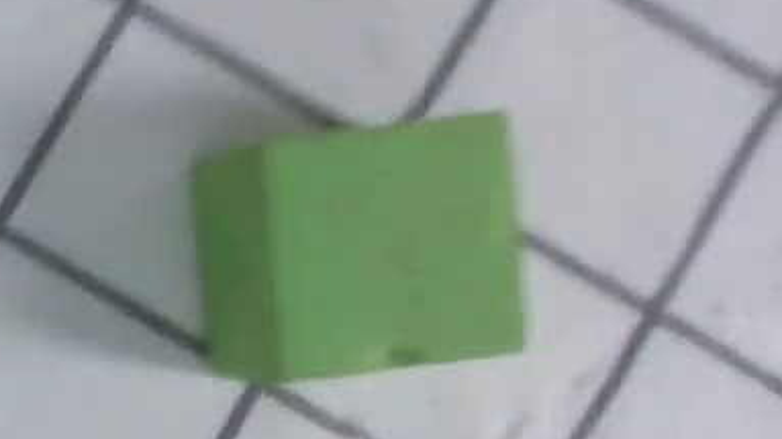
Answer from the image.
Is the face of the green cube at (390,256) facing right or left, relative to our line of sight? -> right
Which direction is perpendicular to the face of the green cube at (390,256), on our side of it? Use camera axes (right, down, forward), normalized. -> (0.34, -0.05, -0.94)
